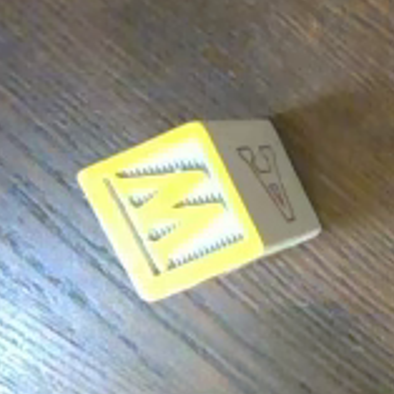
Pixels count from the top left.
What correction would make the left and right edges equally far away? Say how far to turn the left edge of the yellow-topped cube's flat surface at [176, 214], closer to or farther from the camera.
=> turn it 31 degrees closer to the camera
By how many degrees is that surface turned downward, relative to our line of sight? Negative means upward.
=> 8
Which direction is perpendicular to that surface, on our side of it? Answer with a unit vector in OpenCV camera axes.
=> x=-0.50, y=0.10, z=-0.86
